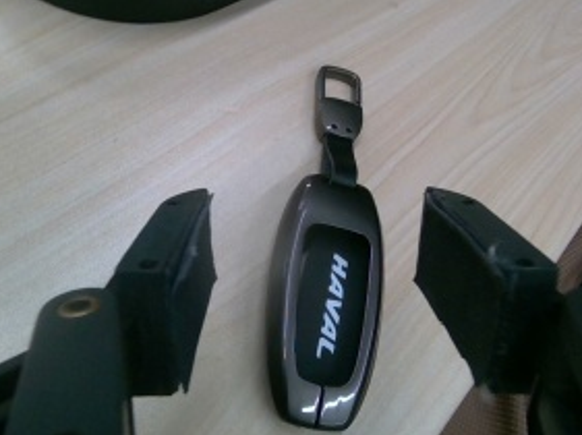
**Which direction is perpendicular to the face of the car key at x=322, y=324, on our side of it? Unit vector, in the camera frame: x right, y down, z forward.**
(0.23, -0.32, -0.92)

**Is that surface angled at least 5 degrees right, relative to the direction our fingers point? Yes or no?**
yes

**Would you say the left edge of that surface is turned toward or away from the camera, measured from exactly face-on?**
toward

